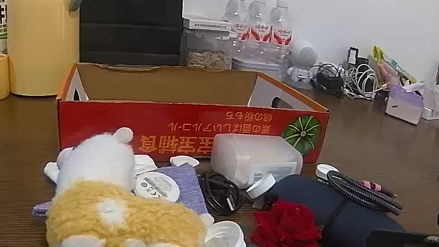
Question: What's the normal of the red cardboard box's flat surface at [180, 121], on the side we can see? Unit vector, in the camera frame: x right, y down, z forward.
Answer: [0.30, 0.38, -0.87]

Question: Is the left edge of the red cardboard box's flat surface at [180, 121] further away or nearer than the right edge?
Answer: nearer

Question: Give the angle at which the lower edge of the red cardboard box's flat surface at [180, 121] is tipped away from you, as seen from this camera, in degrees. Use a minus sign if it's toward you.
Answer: 22

